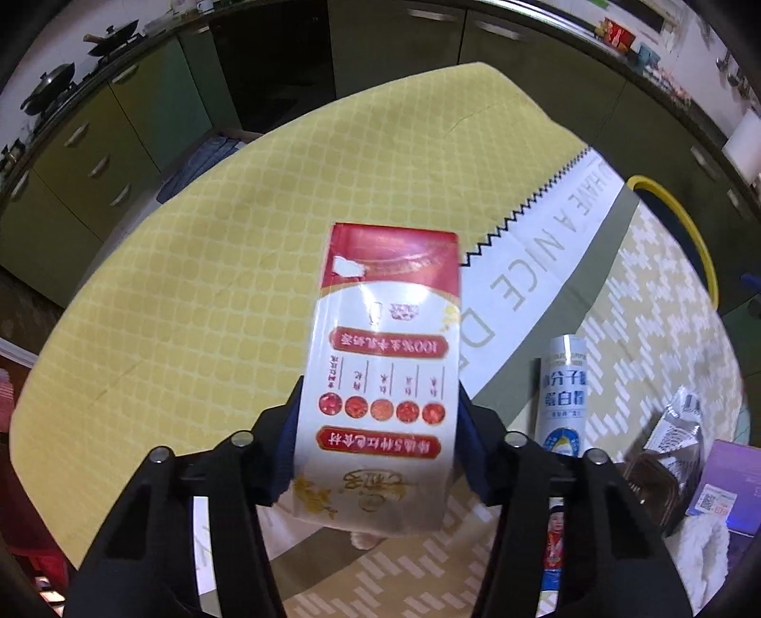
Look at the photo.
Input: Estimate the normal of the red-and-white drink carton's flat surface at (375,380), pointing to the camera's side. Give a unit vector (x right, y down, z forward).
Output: (0.02, -0.33, -0.95)
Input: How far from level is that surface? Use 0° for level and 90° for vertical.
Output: 1°
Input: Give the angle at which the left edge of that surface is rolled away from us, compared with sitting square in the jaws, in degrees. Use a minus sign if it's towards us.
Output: 0
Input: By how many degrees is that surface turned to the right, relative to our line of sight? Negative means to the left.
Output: 0
